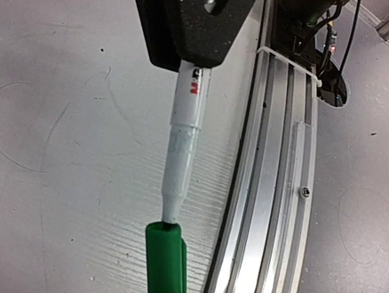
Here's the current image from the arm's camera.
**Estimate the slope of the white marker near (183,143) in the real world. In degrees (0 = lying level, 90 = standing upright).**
25°

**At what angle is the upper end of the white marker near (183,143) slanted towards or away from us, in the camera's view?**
towards by 1°

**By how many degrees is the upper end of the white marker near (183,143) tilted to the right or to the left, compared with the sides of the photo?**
right by 11°

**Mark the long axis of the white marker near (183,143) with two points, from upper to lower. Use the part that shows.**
(198,63) and (167,223)

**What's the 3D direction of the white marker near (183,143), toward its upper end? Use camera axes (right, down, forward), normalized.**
x=0.19, y=-0.98, z=-0.01

